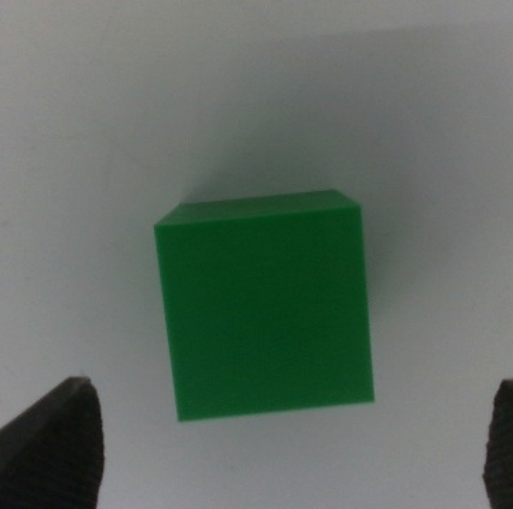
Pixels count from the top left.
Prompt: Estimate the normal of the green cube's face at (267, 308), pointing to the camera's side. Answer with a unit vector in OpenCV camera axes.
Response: (0.02, 0.15, -0.99)

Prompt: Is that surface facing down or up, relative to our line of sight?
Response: Down

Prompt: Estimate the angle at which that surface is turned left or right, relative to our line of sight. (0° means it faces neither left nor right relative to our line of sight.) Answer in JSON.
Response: {"direction": "right", "degrees": 2}

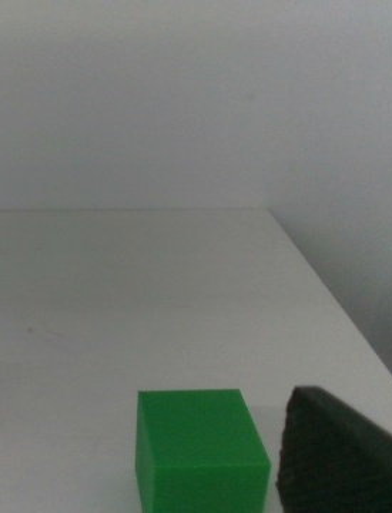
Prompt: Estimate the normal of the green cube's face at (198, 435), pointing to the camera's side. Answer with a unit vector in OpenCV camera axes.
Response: (0.06, -0.89, -0.45)

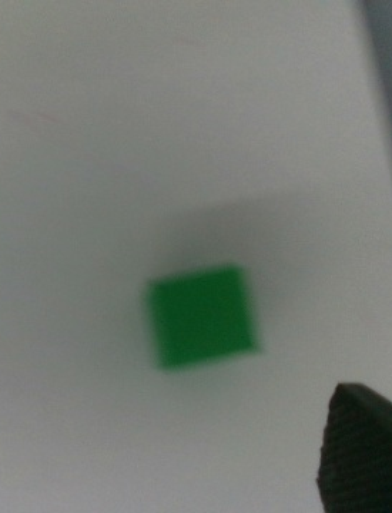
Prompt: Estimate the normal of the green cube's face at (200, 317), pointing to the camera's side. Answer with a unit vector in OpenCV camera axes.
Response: (0.19, -0.20, -0.96)

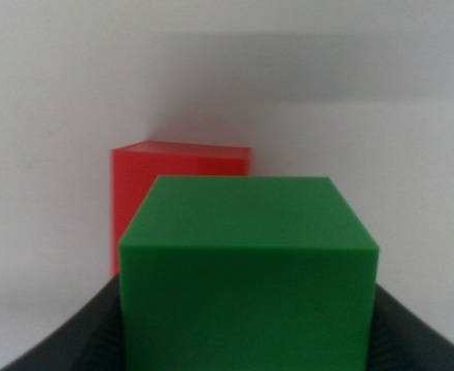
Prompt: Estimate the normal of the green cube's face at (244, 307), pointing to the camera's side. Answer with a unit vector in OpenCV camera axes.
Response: (0.01, 0.27, -0.96)

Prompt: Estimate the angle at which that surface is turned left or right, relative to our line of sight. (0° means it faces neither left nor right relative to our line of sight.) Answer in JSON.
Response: {"direction": "right", "degrees": 3}

